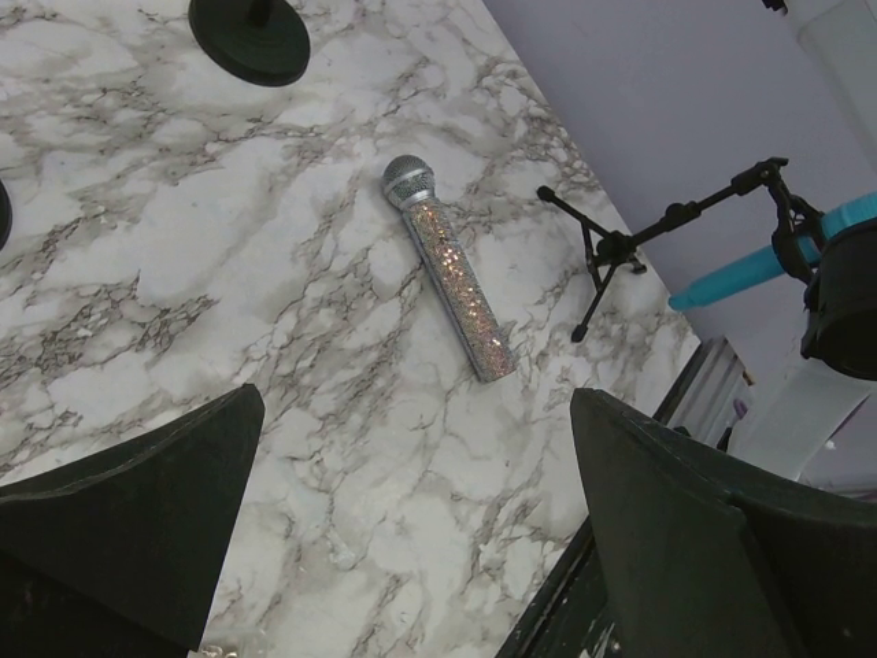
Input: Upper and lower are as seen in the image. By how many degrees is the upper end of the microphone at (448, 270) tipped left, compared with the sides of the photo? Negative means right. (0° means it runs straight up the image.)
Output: 25
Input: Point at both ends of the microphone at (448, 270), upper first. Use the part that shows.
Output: (395, 158) and (499, 377)
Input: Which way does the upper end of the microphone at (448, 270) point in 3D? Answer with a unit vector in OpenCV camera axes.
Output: x=-0.43, y=-0.90, z=-0.02
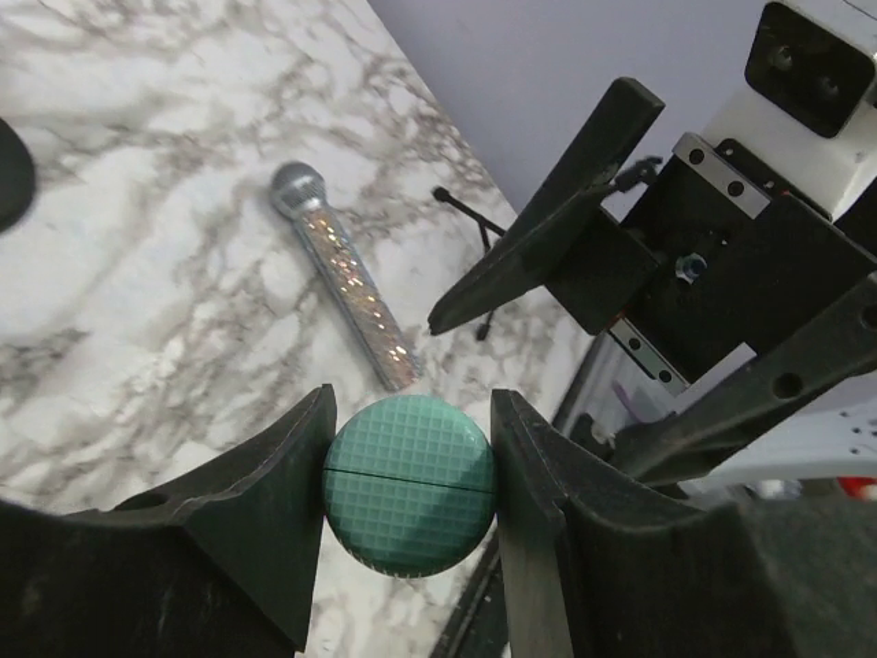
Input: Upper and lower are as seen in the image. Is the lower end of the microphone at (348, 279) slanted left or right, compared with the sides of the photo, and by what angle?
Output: 30 degrees right
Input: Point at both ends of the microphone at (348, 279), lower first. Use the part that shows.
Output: (409, 385) and (283, 165)
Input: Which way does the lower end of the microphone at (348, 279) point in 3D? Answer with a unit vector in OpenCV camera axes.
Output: x=0.48, y=0.87, z=0.11
